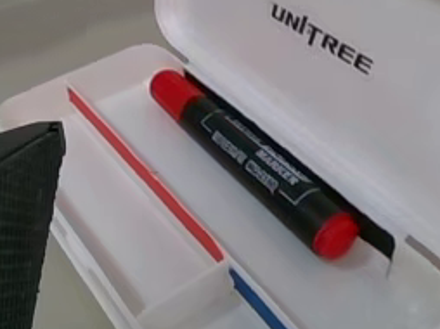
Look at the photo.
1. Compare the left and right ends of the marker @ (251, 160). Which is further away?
Left.
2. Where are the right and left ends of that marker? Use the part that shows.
(350, 247) and (155, 76)
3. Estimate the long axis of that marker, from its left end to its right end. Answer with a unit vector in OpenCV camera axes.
x=0.56, y=0.52, z=-0.65
